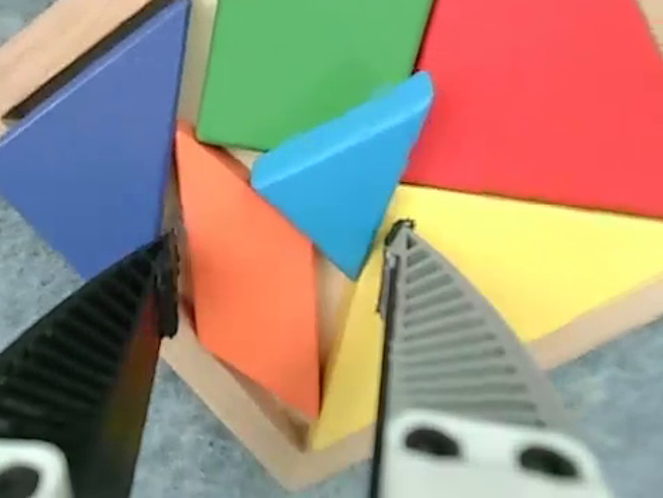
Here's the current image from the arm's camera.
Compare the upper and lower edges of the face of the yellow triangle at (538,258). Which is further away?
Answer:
the lower edge
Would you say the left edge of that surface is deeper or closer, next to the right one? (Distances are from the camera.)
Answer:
closer
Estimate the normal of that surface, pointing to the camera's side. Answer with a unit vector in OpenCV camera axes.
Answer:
[0.13, 0.51, -0.85]
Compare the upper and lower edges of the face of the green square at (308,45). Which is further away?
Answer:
the lower edge
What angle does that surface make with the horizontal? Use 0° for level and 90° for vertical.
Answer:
1°
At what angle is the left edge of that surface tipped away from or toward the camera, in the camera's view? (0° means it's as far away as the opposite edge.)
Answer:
toward the camera by 5°
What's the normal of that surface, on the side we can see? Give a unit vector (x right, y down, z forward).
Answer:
[0.11, 0.49, -0.87]
